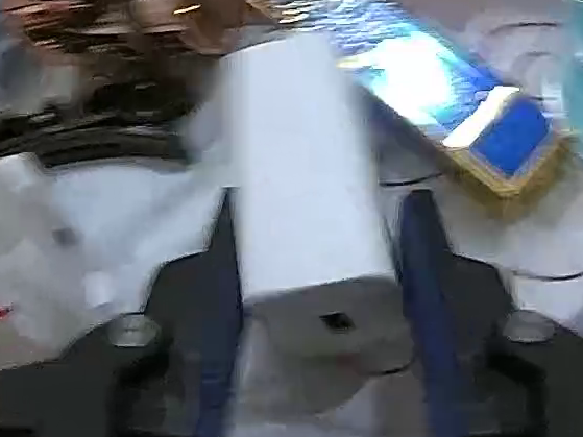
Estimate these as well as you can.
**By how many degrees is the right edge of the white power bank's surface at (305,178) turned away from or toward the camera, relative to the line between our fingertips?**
13° toward the camera

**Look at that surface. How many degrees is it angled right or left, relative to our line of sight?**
16° left

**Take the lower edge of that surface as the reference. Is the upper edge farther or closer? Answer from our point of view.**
Farther

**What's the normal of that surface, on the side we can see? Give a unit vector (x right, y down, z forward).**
[-0.27, -0.40, -0.88]

